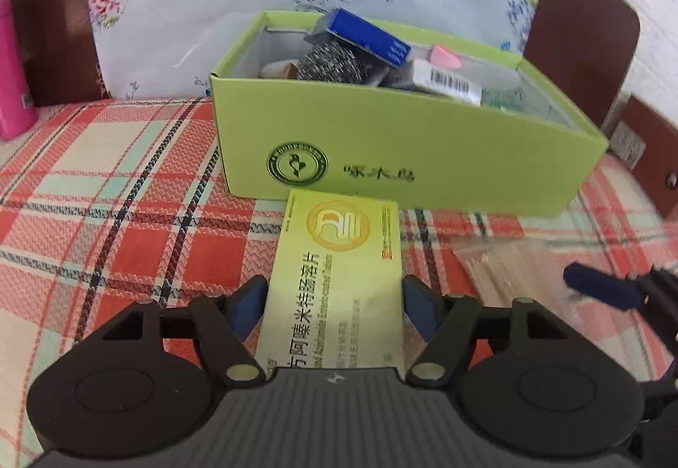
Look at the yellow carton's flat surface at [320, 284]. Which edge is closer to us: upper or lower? Lower
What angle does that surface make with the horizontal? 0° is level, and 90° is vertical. 5 degrees
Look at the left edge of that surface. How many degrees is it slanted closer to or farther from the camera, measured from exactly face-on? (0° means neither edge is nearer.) Closer by 3 degrees
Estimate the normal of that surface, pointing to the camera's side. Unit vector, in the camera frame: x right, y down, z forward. (0.09, -0.67, -0.74)
